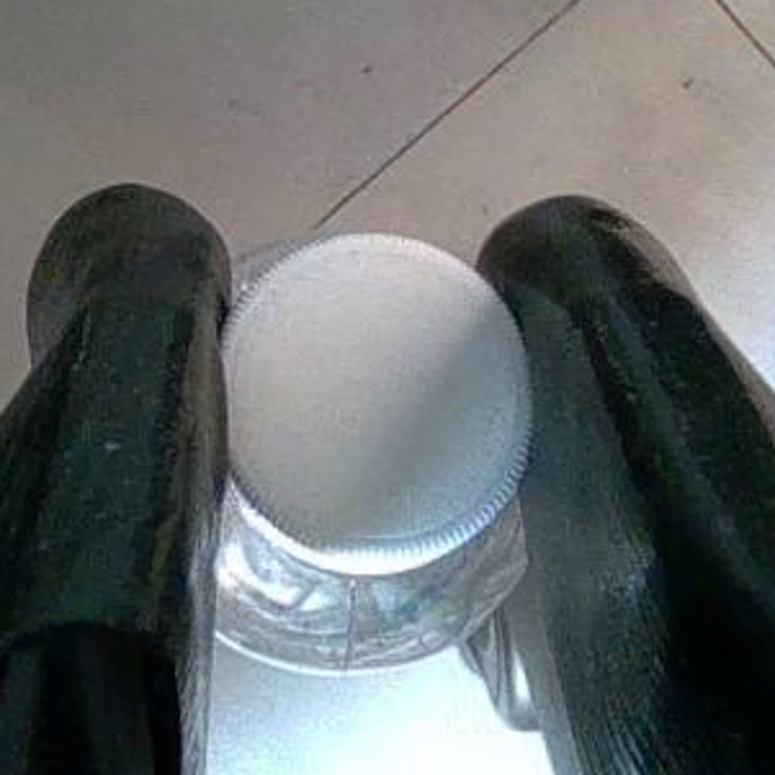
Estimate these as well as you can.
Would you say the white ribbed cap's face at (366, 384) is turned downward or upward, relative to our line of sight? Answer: up
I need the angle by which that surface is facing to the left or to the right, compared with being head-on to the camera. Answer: 7° right
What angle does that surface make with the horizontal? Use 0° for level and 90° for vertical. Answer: 32°
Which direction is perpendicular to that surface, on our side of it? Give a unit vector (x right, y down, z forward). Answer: [0.13, -0.29, -0.95]
